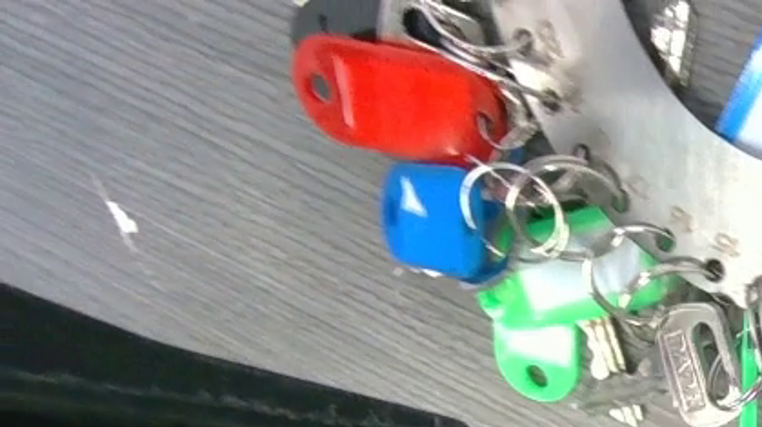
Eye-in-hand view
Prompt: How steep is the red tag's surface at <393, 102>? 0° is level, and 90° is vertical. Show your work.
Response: Normal (right, down, forward): [-0.71, 0.24, -0.66]
Up: [-0.74, 0.20, -0.64]
Result: 3°.

